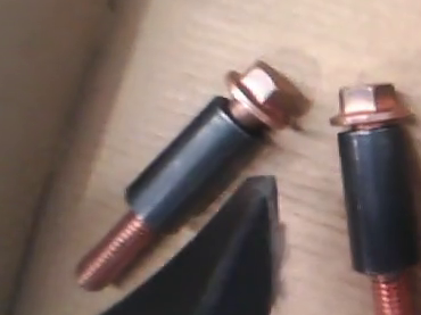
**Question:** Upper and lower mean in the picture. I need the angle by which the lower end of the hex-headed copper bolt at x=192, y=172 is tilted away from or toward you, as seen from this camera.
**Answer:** 26 degrees away.

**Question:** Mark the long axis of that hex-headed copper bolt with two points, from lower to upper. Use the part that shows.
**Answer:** x=83, y=287 and x=283, y=75

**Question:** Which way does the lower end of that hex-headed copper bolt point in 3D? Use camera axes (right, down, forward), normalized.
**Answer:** [-0.63, 0.68, 0.38]

